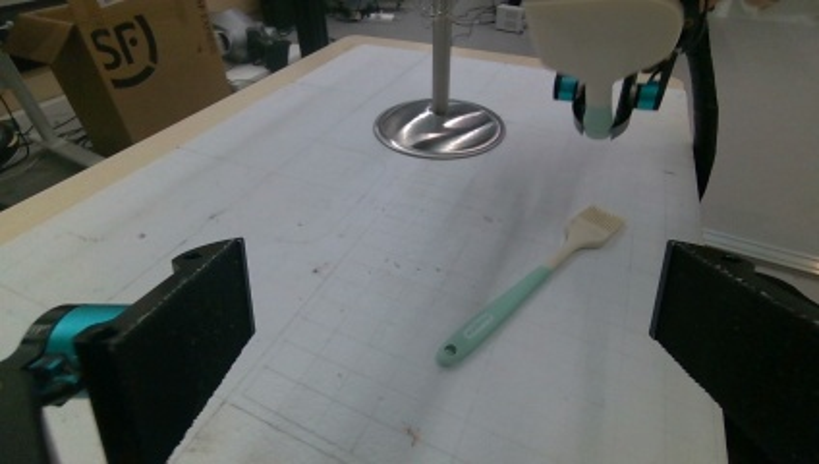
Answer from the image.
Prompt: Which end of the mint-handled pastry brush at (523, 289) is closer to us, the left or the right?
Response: left

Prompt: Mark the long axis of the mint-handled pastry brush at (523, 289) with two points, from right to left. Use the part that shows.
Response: (611, 210) and (439, 364)

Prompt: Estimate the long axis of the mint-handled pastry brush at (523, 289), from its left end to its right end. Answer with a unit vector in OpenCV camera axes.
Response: x=0.73, y=-0.44, z=0.53

